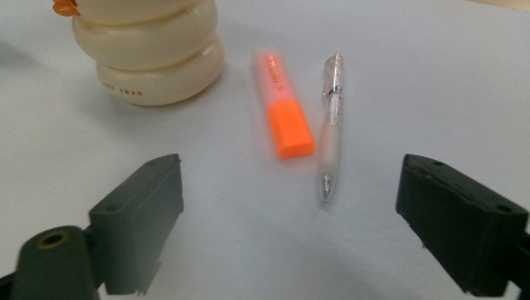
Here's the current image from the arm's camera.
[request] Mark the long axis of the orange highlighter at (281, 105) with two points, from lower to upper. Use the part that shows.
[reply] (299, 157) and (262, 50)
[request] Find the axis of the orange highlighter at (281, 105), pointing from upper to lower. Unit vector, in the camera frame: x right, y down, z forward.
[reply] x=0.18, y=0.75, z=-0.64
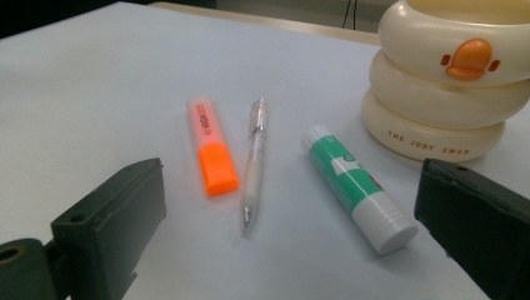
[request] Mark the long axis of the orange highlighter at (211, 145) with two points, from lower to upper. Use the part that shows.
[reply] (224, 193) and (197, 97)
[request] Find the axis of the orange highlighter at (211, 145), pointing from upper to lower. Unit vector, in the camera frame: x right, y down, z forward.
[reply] x=0.31, y=0.64, z=-0.70
